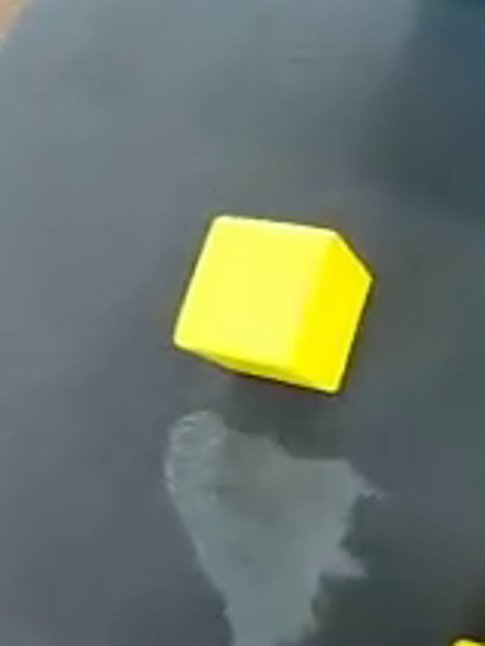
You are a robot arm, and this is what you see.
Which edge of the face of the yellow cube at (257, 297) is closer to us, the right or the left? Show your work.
Normal (right, down, forward): [-0.45, -0.26, -0.85]
Result: Right.

